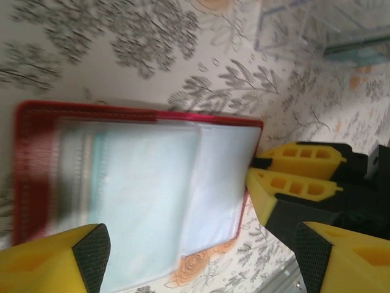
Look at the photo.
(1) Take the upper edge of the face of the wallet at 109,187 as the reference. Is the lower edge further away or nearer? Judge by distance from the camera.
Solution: Further away.
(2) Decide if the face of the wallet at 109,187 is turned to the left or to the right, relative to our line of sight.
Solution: Right.
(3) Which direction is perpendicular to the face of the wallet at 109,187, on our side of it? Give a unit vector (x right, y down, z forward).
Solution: [0.56, 0.30, -0.78]
